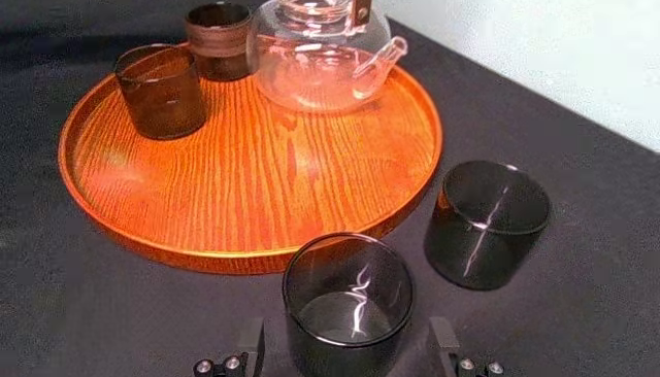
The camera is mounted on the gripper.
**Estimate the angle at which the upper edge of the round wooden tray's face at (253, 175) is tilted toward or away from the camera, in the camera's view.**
49° away.

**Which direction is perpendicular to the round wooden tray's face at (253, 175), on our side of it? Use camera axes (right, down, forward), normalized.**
[0.03, -0.73, -0.69]

